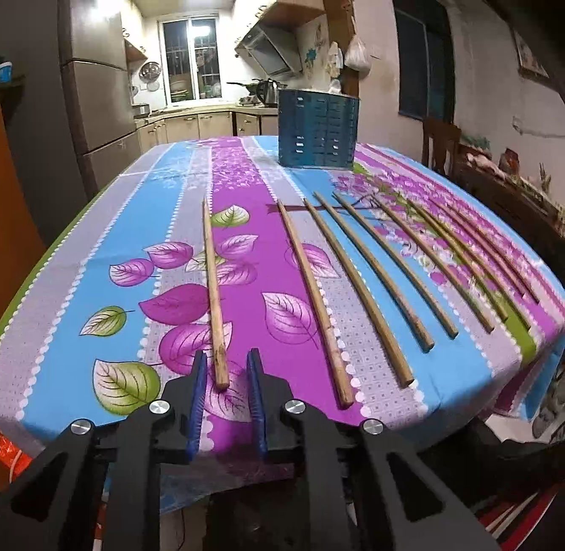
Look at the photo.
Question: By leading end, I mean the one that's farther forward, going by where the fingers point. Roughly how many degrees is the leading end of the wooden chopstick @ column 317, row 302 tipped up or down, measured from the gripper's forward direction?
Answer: 26 degrees up.

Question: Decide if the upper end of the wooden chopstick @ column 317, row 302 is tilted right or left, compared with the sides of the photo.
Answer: Left.

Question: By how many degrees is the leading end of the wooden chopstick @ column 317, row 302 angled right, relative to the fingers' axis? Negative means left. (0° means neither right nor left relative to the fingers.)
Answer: 1

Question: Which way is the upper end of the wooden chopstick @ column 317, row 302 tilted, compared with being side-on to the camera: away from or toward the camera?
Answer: Away.

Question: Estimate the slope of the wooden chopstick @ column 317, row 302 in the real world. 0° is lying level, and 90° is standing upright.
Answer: 0 degrees.

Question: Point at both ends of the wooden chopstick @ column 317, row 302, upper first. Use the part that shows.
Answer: column 278, row 200 and column 347, row 407

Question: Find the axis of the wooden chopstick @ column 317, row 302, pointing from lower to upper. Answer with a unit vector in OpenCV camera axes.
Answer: [-0.16, -0.63, 0.76]

